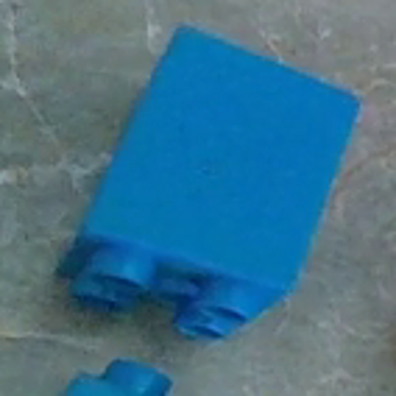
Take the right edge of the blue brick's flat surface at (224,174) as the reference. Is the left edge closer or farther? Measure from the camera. closer
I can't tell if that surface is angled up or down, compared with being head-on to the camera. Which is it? up
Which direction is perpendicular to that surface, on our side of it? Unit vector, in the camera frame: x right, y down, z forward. x=0.19, y=-0.27, z=-0.94
